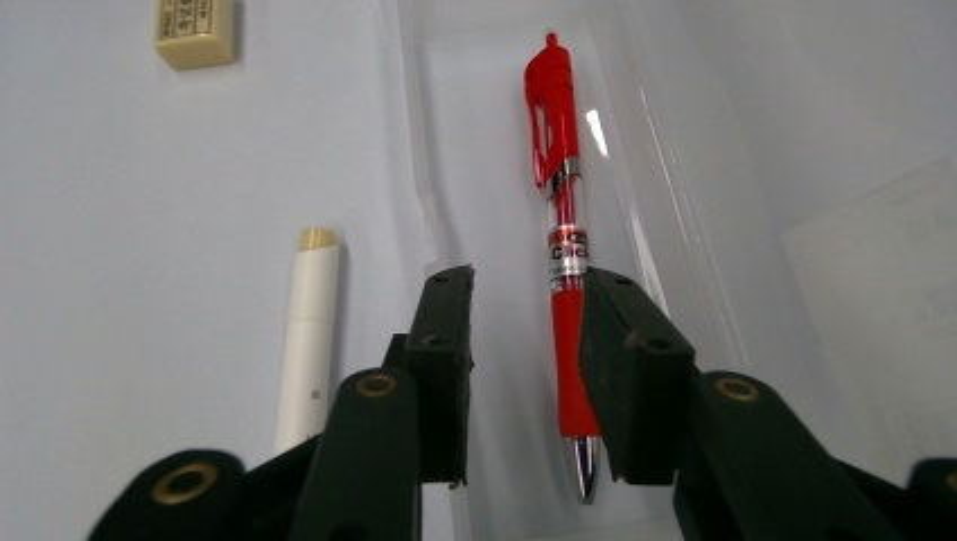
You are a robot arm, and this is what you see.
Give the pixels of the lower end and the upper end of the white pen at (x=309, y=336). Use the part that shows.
(x=298, y=452) and (x=320, y=228)
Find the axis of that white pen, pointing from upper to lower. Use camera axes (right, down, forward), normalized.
x=0.00, y=0.96, z=-0.29
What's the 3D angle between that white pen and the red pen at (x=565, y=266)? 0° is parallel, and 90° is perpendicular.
2 deg
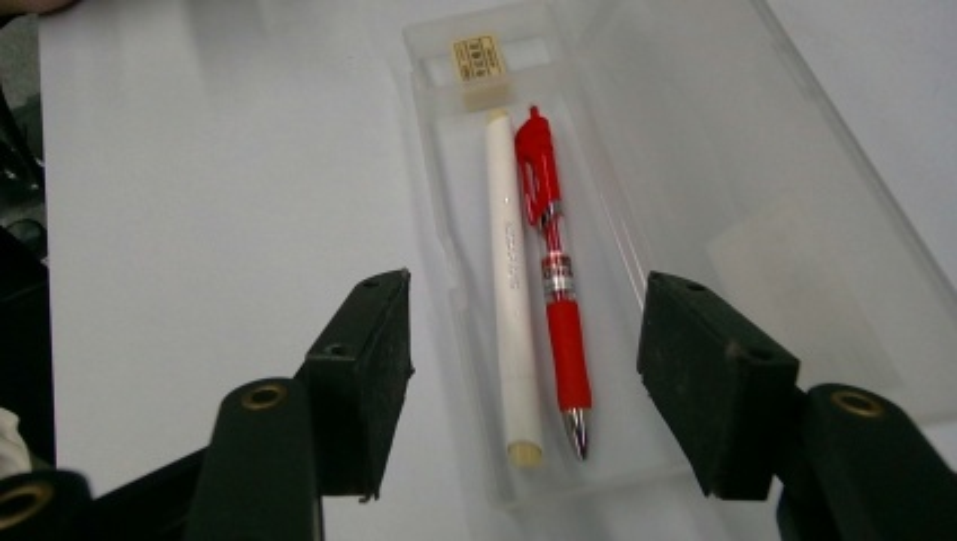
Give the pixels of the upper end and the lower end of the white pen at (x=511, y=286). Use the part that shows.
(x=497, y=111) and (x=524, y=466)
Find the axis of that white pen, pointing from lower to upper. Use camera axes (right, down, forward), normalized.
x=-0.05, y=-0.92, z=0.39
